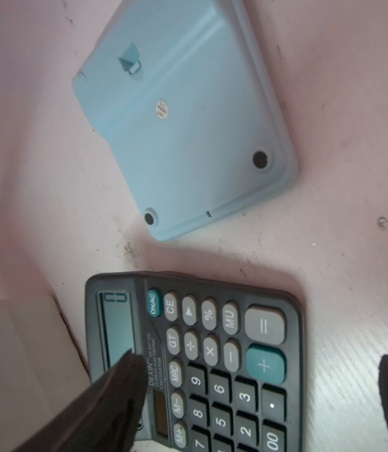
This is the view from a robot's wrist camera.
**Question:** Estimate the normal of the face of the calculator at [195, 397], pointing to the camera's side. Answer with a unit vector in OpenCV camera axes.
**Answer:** (-0.60, 0.15, -0.79)

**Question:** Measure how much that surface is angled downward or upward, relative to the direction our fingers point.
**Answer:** up by 17 deg

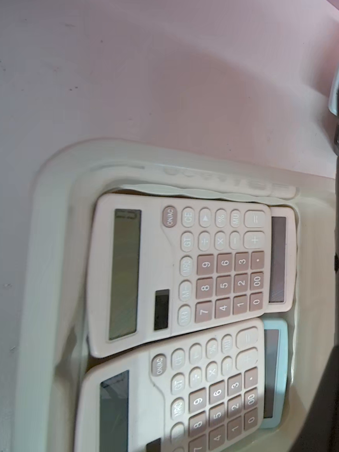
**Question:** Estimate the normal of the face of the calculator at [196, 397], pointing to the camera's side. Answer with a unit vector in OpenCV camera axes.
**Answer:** (0.15, 0.06, -0.99)

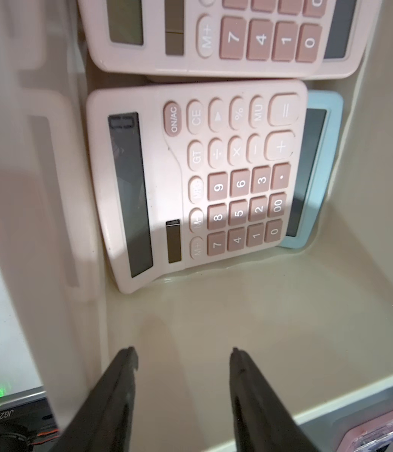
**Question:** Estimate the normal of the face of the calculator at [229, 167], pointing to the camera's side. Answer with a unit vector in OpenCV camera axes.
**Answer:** (0.38, 0.44, -0.81)

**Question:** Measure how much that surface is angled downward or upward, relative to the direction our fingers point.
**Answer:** 0 deg

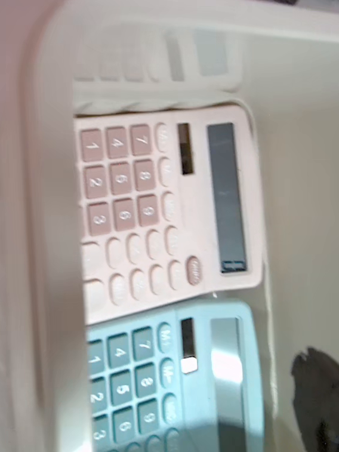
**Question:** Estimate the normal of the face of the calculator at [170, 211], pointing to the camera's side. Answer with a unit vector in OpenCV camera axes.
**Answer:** (0.54, 0.11, -0.84)

